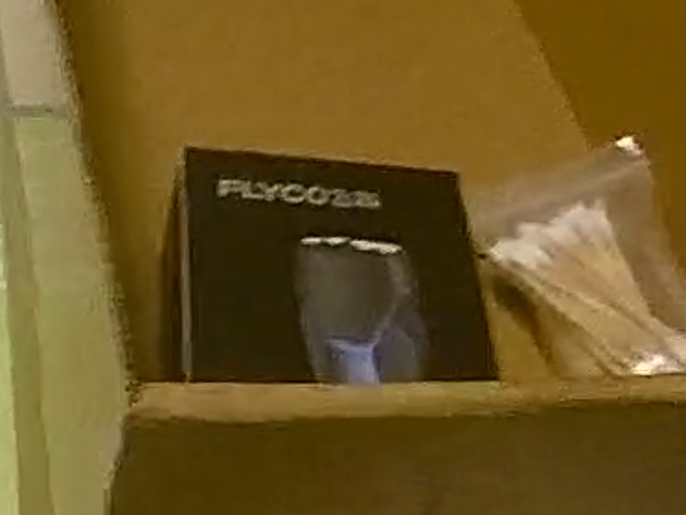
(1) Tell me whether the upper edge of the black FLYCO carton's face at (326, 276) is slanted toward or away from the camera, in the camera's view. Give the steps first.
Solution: Normal (right, down, forward): [0.24, -0.69, -0.68]
Result: Away from the camera
